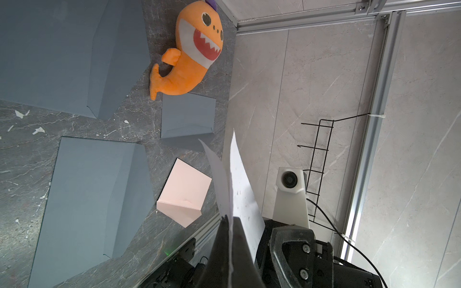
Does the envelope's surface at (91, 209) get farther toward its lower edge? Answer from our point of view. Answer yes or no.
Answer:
Yes.
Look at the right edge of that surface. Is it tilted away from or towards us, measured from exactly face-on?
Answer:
Away.
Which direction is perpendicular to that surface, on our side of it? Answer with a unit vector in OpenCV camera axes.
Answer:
(0.87, 0.19, -0.45)
